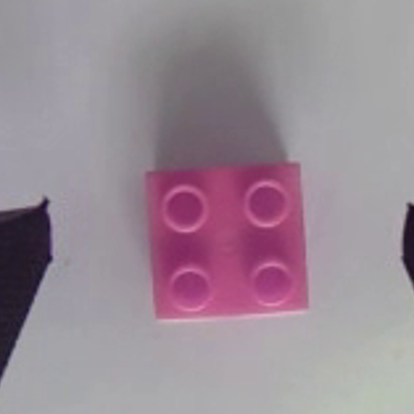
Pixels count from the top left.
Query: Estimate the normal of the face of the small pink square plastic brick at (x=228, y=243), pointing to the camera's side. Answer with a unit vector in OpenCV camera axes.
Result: (-0.03, 0.06, -1.00)
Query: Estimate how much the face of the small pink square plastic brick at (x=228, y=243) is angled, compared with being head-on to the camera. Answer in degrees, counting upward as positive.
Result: -7
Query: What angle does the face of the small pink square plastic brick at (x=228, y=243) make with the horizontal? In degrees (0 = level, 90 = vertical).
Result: 1°
